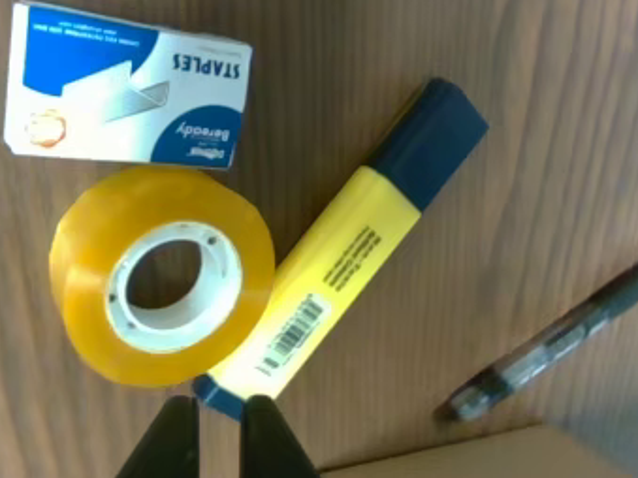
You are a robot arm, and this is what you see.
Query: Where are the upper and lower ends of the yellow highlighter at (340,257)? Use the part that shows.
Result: (463,91) and (221,417)
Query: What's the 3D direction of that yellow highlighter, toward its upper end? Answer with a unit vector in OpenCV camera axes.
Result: x=0.59, y=-0.80, z=0.05
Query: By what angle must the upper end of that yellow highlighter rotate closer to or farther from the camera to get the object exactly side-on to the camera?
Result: Turn it closer to the camera by 3°.
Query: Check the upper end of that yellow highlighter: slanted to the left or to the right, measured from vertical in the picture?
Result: To the right.
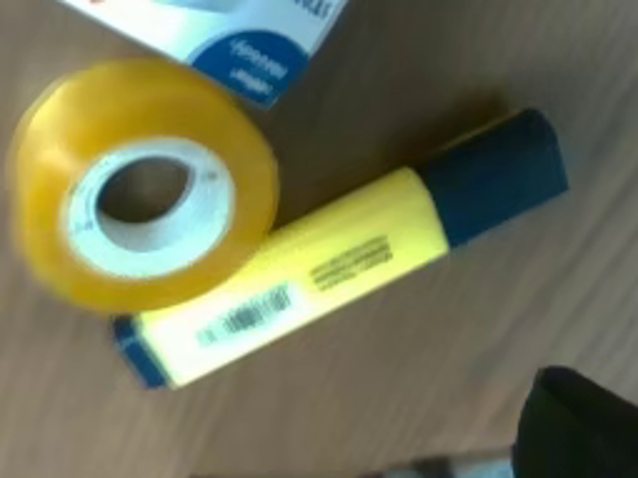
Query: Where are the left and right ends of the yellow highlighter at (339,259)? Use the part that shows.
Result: (133,375) and (557,135)
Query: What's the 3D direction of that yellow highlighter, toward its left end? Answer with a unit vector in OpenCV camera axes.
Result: x=-0.86, y=0.50, z=-0.06
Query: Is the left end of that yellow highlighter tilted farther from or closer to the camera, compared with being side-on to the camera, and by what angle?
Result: Closer to the camera by 4°.
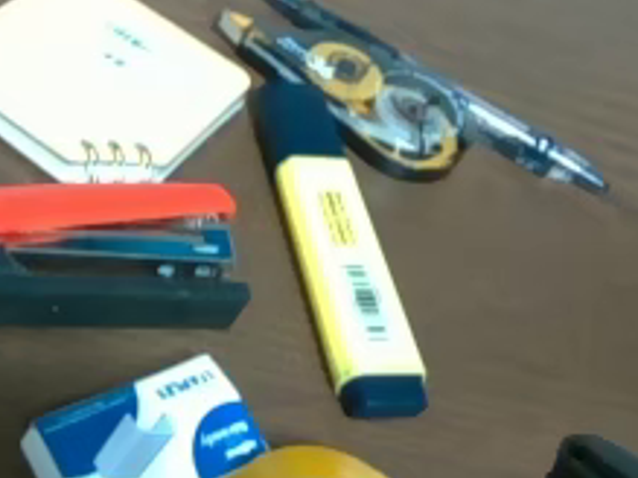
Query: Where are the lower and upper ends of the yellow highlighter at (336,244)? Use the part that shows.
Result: (394,419) and (282,79)
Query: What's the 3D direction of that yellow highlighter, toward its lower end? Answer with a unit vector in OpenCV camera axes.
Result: x=0.25, y=0.81, z=-0.53
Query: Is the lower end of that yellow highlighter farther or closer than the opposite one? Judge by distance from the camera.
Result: Closer.
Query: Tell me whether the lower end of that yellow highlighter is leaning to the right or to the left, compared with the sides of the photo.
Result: To the right.
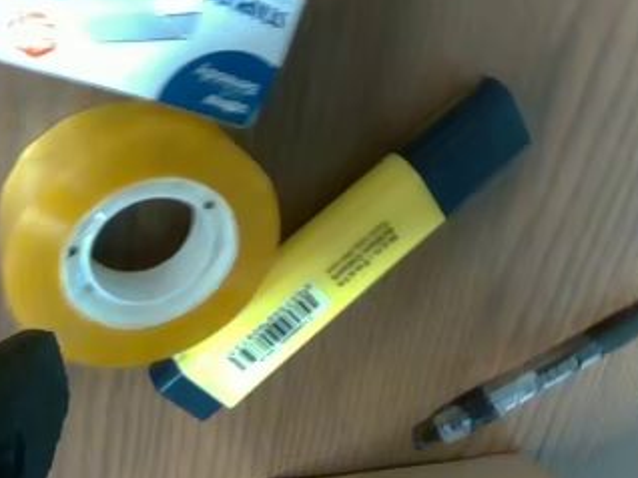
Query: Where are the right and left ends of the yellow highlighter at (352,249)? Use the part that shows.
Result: (512,95) and (180,416)
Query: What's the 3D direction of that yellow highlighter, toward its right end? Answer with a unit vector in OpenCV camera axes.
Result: x=0.73, y=-0.69, z=0.00
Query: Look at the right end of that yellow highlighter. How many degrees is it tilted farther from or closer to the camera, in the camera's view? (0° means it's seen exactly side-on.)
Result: Farther from the camera by 1°.
